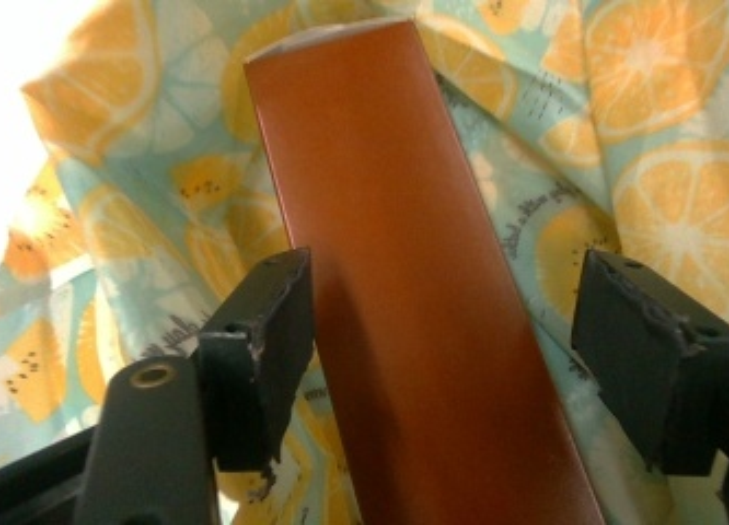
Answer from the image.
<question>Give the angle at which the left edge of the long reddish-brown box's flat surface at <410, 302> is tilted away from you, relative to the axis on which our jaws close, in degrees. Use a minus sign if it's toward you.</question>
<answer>0</answer>
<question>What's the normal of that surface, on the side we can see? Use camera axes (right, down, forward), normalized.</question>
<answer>(-0.07, -0.22, -0.97)</answer>
